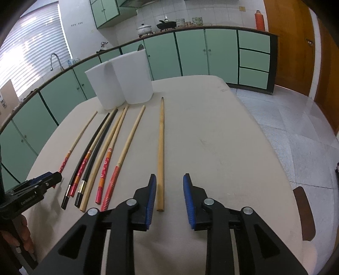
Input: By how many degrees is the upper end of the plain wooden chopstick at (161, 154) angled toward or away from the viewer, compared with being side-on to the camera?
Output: Away from the viewer by 50 deg
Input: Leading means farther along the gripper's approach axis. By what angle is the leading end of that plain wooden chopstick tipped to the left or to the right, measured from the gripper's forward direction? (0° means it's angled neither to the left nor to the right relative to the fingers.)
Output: To the left by 2 deg
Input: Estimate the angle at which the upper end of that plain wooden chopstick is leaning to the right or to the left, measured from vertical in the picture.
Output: To the right by 1 deg
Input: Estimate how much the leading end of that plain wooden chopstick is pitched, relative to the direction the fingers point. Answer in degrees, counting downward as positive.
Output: -31
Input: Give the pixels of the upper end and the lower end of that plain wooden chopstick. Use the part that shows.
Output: (163, 97) and (160, 211)
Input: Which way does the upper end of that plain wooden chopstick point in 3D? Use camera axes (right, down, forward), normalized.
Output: x=-0.02, y=-0.68, z=0.73
